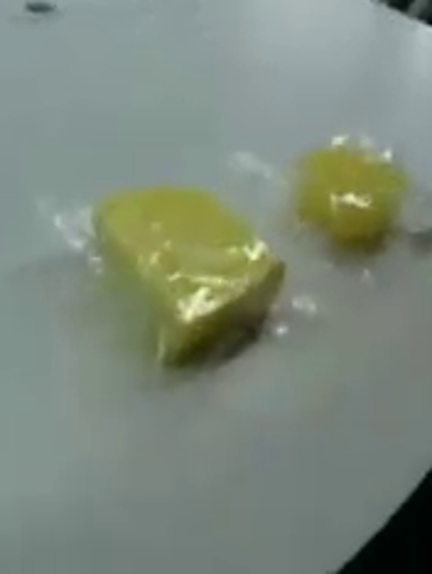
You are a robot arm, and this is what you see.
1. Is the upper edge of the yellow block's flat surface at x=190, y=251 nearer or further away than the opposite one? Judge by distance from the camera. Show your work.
Normal (right, down, forward): [0.25, -0.61, -0.76]
Result: further away
